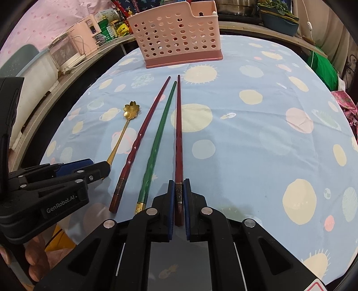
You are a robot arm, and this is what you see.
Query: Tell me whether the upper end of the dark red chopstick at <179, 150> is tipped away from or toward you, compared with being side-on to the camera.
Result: Away.
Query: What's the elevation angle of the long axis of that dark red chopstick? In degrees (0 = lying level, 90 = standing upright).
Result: 2 degrees.
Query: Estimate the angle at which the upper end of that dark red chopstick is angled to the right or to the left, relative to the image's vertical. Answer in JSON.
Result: {"direction": "none", "degrees": 0}
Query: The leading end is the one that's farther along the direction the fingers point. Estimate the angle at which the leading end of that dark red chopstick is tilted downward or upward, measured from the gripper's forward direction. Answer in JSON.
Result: {"direction": "up", "degrees": 42}
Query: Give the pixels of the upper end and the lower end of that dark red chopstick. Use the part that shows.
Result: <178, 75> and <179, 226>
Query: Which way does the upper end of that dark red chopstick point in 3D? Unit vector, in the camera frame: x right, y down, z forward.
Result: x=0.00, y=-0.82, z=0.57
